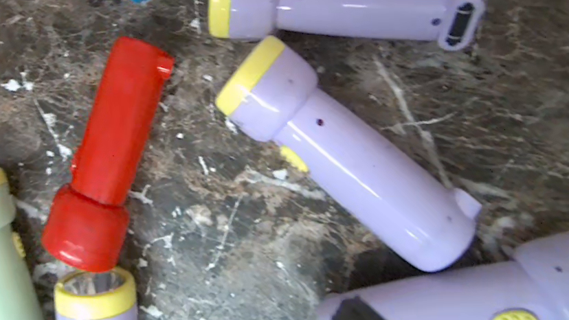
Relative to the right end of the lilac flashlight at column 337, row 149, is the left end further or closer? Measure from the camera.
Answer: Closer
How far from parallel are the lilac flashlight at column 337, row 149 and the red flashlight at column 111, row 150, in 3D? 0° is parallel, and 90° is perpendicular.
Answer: 66°
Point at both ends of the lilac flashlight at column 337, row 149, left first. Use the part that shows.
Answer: column 241, row 63 and column 457, row 257
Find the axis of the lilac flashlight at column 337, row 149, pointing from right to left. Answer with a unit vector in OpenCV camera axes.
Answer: x=-0.73, y=-0.66, z=-0.19
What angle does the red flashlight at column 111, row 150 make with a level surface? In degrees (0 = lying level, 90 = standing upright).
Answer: 5°
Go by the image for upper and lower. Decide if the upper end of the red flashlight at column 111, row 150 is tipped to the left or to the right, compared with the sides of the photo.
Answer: To the right
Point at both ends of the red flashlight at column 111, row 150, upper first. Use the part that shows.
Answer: column 144, row 42 and column 75, row 267
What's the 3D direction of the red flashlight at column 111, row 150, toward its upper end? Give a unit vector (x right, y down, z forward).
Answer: x=0.30, y=-0.95, z=0.02
